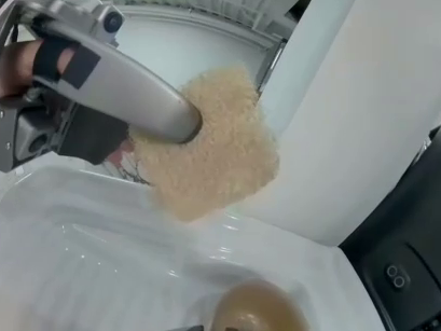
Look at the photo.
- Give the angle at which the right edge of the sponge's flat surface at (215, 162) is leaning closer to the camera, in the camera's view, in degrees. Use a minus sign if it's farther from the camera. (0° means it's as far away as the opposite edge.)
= 0
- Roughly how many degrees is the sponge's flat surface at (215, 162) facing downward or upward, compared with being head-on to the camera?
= 4 deg down
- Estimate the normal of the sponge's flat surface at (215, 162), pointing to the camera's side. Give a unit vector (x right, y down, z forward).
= x=0.03, y=0.09, z=-1.00
